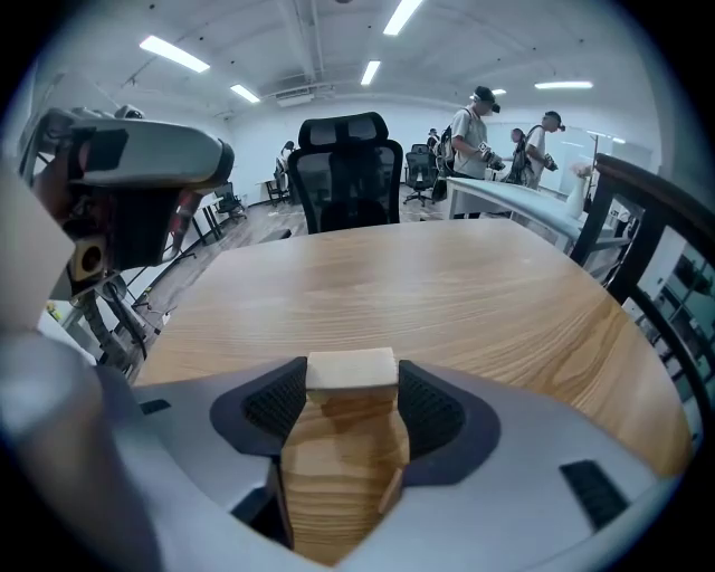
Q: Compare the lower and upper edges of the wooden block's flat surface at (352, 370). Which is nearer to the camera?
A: lower
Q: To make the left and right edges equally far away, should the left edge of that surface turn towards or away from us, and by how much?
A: turn it 5° towards us
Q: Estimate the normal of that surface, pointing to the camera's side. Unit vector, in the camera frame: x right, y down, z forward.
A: [-0.06, -0.78, -0.63]
